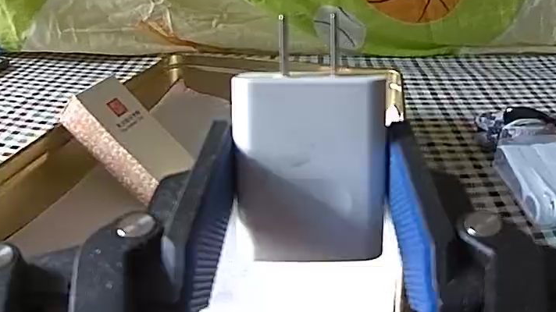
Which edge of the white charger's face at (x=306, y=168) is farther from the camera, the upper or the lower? lower
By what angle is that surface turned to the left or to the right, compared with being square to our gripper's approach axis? 3 degrees left
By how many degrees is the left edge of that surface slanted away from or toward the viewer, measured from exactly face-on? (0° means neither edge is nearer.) 3 degrees away
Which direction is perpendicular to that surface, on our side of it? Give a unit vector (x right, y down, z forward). x=-0.11, y=0.24, z=-0.96
